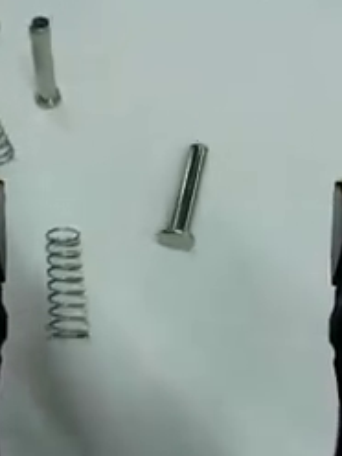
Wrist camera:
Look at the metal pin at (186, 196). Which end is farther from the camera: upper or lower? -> upper
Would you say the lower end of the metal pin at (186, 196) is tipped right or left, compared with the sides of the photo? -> left
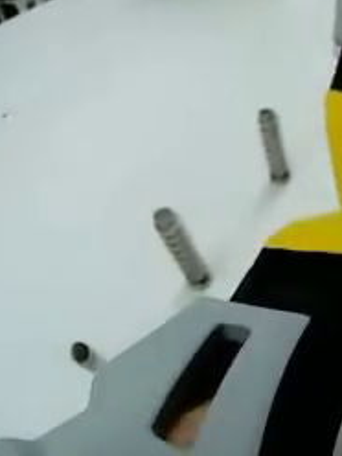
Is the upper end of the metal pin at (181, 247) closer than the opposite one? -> yes
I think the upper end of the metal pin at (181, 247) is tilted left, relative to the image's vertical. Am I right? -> yes
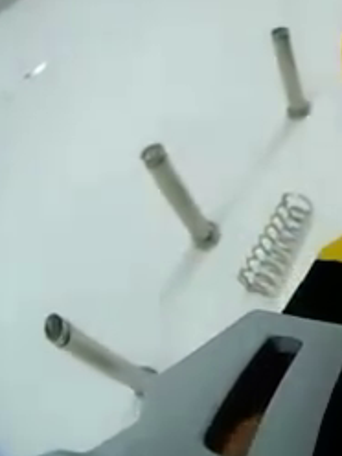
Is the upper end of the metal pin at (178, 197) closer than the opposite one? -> yes
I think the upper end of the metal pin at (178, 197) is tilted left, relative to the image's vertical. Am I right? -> yes
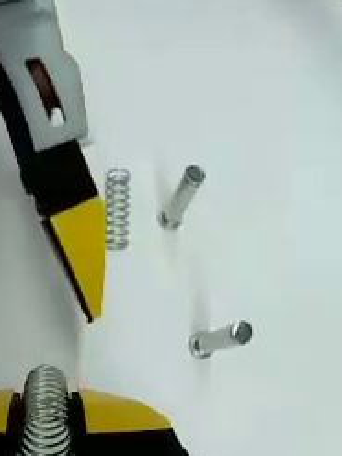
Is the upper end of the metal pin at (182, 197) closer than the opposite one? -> yes
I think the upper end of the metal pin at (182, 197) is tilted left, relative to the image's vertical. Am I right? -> no
